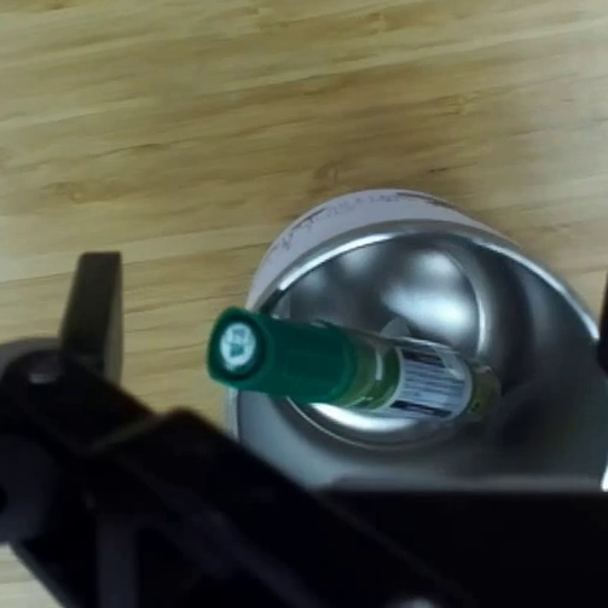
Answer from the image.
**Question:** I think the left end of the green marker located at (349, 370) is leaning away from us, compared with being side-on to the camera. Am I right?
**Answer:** no

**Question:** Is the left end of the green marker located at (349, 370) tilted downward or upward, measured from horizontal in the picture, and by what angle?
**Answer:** 10 degrees up

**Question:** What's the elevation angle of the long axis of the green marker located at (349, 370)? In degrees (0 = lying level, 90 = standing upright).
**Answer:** 51 degrees

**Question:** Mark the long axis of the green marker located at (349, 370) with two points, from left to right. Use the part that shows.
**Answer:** (209, 345) and (499, 397)

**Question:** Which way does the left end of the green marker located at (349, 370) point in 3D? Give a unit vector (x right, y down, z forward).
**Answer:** (-0.56, -0.14, -0.82)

